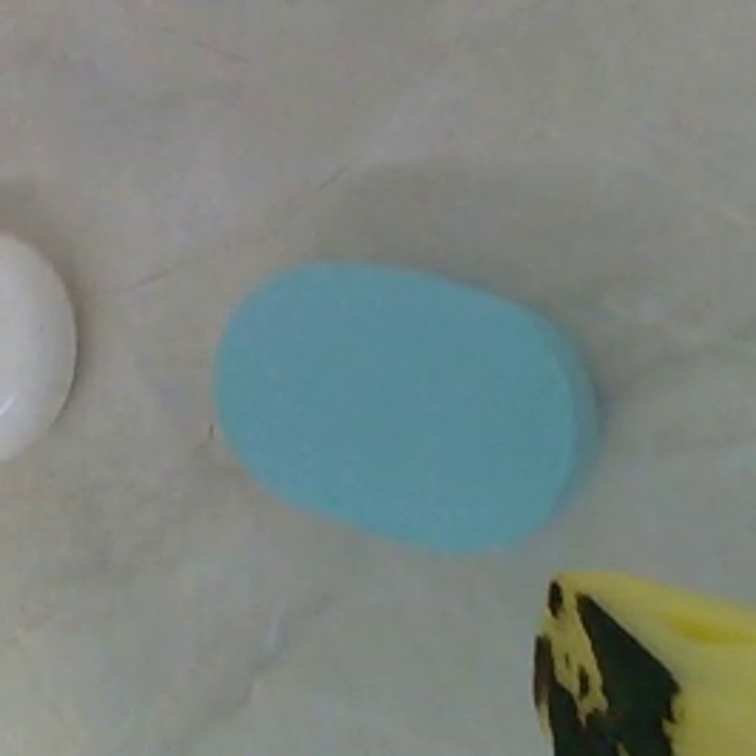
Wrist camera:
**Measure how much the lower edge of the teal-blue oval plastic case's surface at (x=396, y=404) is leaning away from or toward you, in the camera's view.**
2 degrees away from me

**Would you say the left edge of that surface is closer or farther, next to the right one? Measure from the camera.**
Farther

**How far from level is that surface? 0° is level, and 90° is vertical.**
0 degrees

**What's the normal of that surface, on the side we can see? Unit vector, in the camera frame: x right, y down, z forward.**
(-0.36, 0.01, -0.93)

